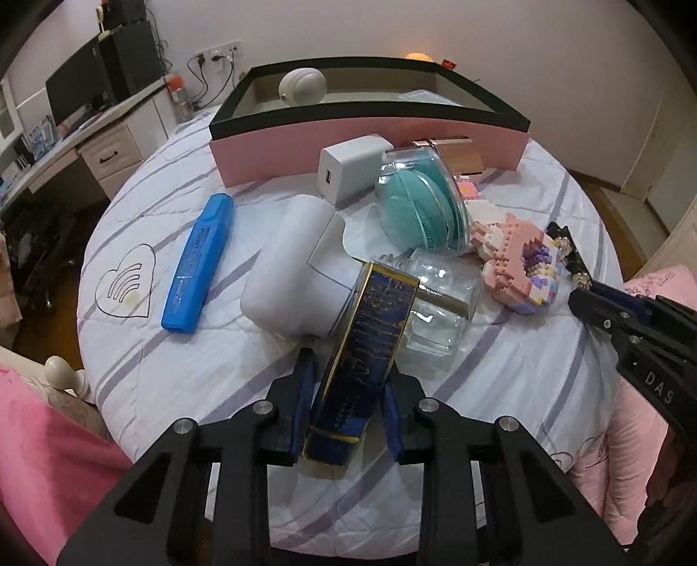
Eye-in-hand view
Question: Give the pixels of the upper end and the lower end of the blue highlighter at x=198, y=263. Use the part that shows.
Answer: x=229, y=195 and x=174, y=333

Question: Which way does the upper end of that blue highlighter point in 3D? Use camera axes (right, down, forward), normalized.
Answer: (0.05, -0.85, 0.52)

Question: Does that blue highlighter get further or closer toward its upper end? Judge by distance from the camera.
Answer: Further

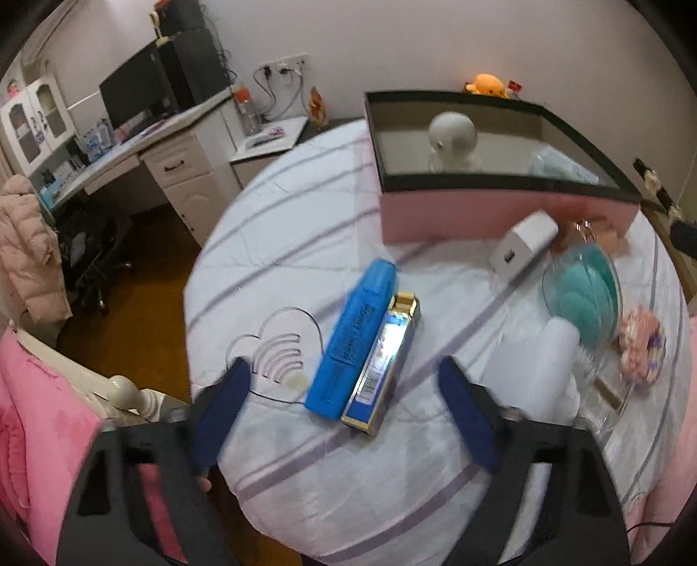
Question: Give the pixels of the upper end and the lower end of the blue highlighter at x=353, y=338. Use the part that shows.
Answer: x=385, y=259 and x=320, y=415

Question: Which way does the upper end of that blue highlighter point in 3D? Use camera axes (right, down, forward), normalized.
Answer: (0.37, -0.85, 0.37)

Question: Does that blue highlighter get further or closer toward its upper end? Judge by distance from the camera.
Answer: Further

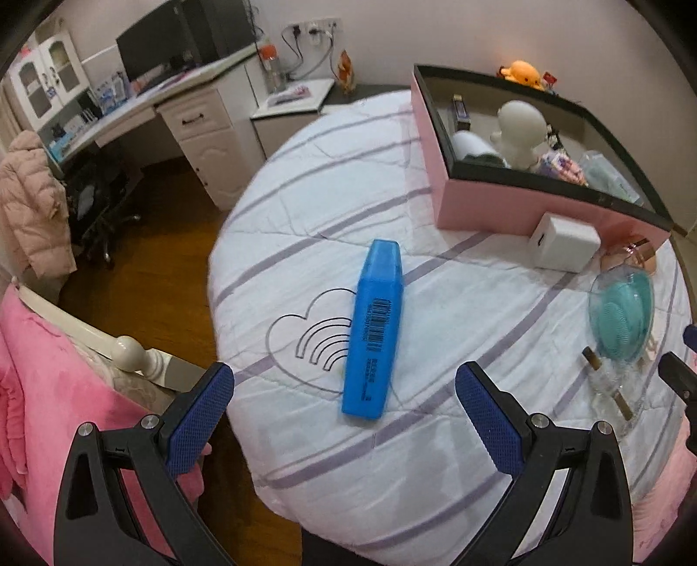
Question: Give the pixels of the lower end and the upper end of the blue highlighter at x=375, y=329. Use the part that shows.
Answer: x=359, y=417 and x=387, y=240

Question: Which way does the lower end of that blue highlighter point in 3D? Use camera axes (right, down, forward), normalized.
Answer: (-0.17, 0.90, -0.40)

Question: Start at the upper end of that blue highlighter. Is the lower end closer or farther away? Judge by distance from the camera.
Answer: Closer

